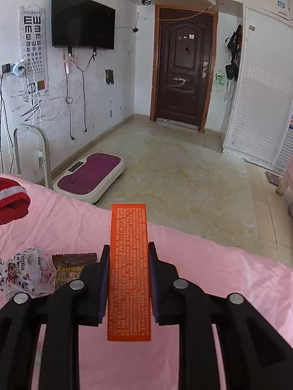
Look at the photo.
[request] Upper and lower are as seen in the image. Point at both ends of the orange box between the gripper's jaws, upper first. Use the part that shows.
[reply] (130, 203) and (126, 341)
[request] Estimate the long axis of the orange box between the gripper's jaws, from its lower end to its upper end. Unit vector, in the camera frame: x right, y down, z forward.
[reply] [-0.03, -0.78, 0.62]
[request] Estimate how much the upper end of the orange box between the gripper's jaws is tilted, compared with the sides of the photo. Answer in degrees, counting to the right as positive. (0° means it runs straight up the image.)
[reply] 1
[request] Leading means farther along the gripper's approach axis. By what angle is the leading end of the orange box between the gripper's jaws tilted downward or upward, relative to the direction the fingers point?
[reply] 40° up
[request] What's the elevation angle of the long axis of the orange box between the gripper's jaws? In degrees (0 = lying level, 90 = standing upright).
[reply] 11°
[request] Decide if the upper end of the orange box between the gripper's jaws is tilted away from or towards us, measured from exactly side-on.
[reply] away
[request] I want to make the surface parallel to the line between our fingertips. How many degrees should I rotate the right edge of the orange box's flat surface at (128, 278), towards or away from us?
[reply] turn it 2° away from us
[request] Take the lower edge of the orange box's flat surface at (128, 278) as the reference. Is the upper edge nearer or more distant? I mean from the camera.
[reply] more distant
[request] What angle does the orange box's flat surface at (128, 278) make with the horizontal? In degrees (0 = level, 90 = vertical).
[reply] 11°
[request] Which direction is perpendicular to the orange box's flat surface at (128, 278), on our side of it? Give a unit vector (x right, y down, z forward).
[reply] [0.05, -0.62, -0.79]
